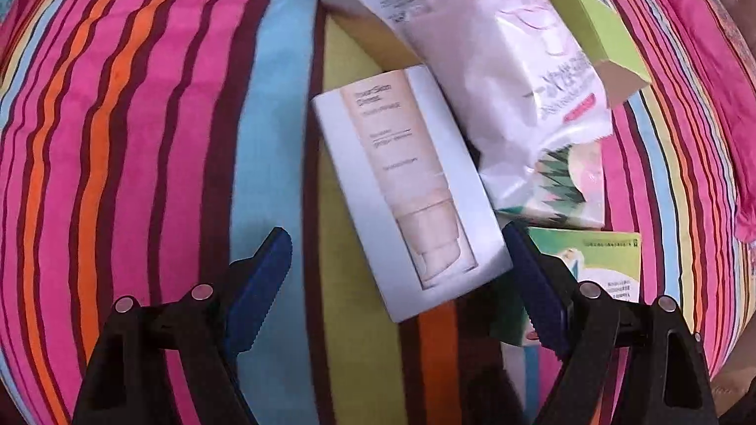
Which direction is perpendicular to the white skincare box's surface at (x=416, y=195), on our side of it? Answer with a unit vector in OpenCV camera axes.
x=0.05, y=-0.07, z=-1.00
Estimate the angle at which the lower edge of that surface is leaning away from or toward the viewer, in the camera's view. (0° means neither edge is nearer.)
7 degrees toward
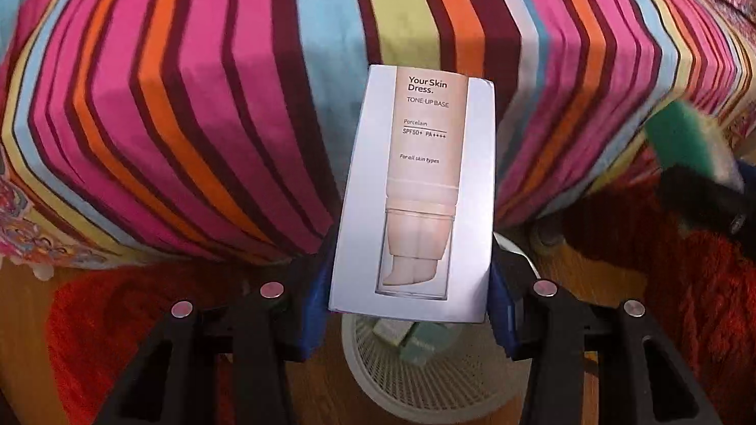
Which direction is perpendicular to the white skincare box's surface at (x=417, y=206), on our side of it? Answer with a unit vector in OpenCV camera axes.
x=-0.05, y=-0.18, z=-0.98
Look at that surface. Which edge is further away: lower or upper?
Upper
